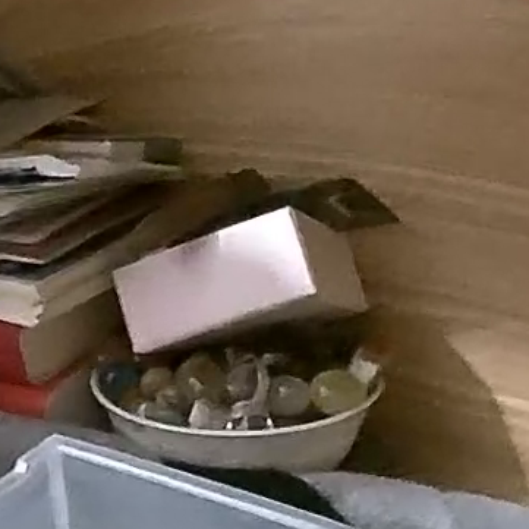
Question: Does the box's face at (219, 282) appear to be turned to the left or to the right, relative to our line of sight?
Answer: to the left

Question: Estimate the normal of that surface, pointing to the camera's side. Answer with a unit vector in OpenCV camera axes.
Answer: (-0.34, -0.03, -0.94)

